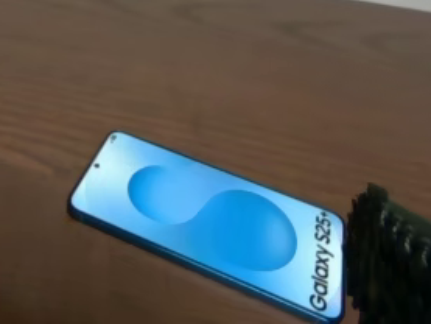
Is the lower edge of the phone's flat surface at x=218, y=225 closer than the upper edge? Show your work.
Normal (right, down, forward): [0.27, -0.67, -0.69]
Result: yes
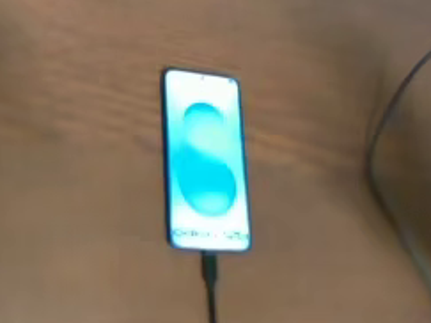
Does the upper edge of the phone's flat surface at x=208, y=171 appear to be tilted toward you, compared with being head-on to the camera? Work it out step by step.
Normal (right, down, forward): [0.52, -0.26, -0.81]
Result: no
